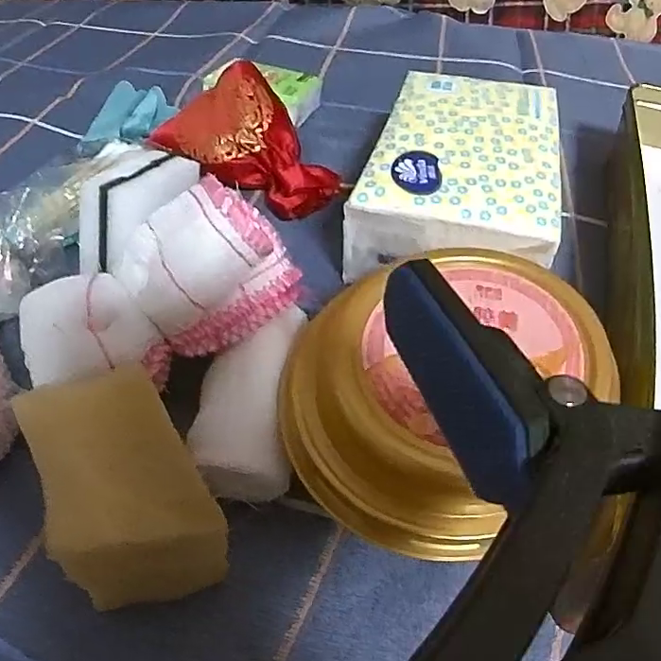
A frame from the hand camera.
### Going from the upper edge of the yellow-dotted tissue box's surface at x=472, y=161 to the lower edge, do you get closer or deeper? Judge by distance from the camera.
Closer

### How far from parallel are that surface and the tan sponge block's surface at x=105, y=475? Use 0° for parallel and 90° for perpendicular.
3°

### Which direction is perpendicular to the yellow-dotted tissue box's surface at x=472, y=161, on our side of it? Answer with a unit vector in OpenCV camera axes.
(0.04, -0.61, -0.79)

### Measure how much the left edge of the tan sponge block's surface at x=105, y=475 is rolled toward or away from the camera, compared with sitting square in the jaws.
Away by 8°

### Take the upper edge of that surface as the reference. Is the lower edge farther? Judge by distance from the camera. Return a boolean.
False

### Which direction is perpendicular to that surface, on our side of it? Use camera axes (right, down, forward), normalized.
(0.07, -0.64, -0.77)

